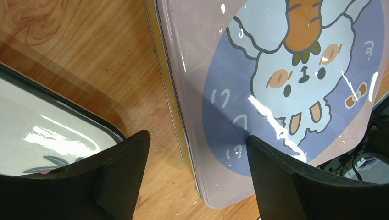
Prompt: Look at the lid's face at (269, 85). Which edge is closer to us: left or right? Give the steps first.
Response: Normal (right, down, forward): x=0.33, y=0.42, z=-0.84
Result: left

